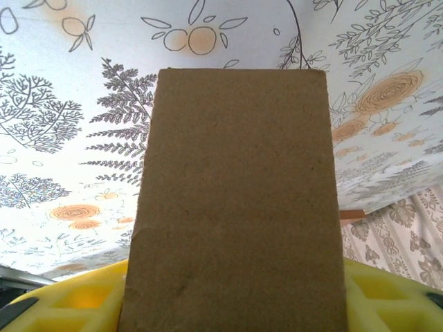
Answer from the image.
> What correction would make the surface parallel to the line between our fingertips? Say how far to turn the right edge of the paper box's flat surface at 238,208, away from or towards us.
0 degrees
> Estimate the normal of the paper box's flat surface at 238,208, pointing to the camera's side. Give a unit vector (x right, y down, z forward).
[-0.03, -0.25, -0.97]
